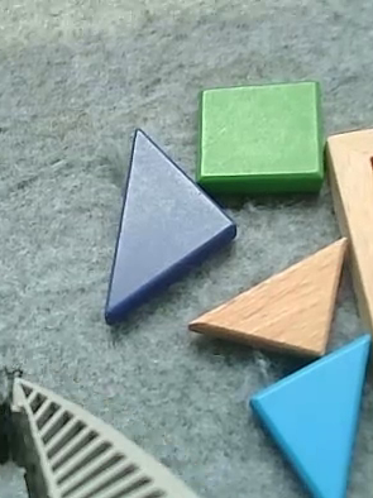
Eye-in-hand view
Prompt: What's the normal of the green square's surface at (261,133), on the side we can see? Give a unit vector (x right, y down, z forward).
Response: (-0.06, -0.44, -0.90)

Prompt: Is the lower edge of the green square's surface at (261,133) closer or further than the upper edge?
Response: Closer.

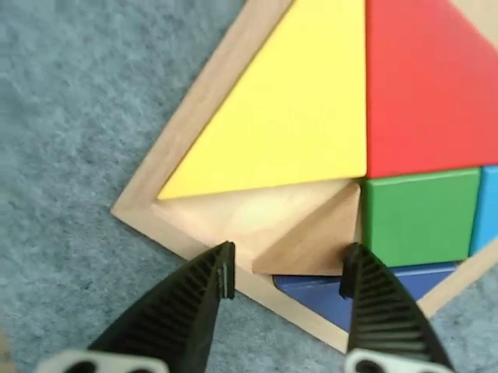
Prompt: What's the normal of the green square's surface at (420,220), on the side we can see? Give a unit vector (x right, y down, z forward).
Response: (-0.03, 0.42, -0.91)

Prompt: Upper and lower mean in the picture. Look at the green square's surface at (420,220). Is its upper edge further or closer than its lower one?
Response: Closer.

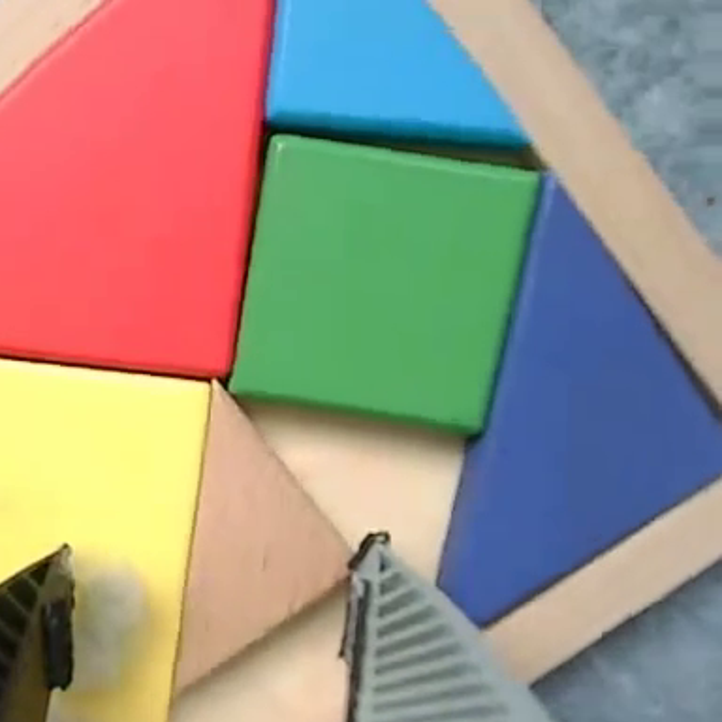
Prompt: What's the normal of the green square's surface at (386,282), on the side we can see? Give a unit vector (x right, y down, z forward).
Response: (0.22, 0.04, -0.98)

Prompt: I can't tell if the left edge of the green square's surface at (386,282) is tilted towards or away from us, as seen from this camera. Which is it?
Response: Towards.

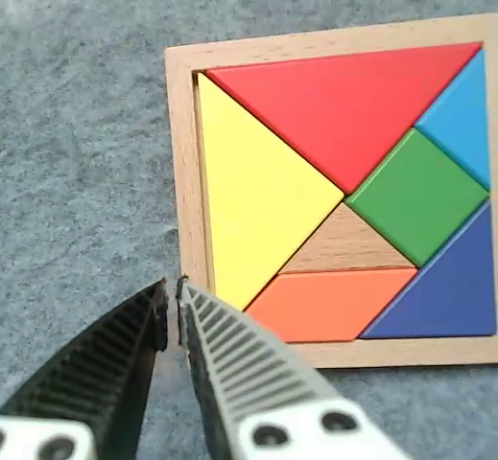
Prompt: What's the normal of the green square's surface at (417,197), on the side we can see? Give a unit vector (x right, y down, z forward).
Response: (0.03, 0.03, -1.00)

